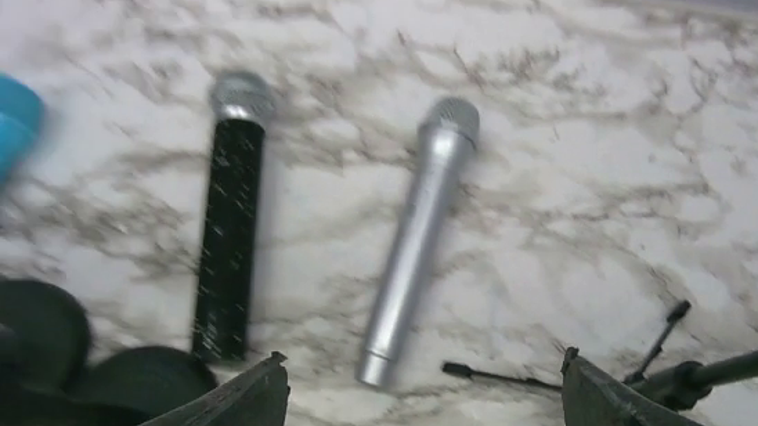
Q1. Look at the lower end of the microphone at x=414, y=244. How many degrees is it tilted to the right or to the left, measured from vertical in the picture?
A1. 17° left.

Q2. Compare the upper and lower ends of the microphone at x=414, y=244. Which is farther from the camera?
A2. Upper.

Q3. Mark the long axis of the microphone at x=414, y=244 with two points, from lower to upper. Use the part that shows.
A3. x=370, y=385 and x=459, y=98

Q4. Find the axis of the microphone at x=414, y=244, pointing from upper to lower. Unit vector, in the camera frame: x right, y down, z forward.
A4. x=-0.30, y=0.90, z=-0.33

